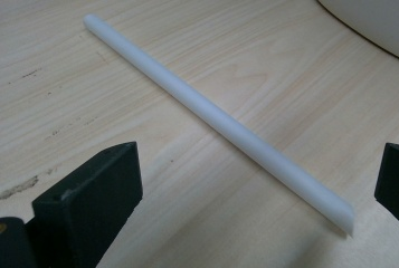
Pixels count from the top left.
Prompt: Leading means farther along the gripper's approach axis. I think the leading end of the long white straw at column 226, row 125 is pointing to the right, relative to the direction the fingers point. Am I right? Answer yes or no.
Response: No.

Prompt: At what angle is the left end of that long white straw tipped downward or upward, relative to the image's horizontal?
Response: Upward by 38°.

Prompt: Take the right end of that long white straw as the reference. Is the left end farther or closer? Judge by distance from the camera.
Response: Farther.

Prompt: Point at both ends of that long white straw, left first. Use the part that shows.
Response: column 85, row 16 and column 357, row 226

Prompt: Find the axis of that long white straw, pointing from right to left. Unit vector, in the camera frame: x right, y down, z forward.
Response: x=-0.69, y=-0.58, z=0.44

